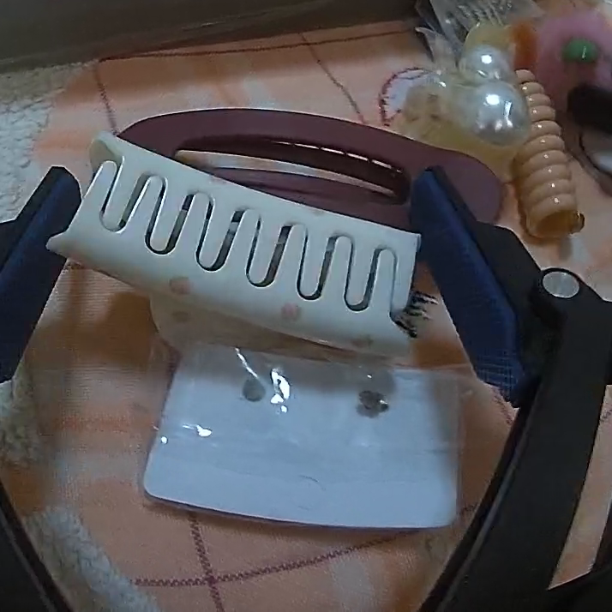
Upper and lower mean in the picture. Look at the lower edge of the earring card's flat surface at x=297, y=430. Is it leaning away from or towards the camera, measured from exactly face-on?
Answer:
towards
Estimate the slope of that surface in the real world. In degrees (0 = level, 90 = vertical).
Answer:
8 degrees
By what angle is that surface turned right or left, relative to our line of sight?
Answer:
6 degrees right
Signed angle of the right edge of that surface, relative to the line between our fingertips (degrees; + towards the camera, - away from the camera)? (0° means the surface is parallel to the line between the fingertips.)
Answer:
0
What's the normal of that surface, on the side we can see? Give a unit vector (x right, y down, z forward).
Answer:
[0.11, -0.41, -0.91]
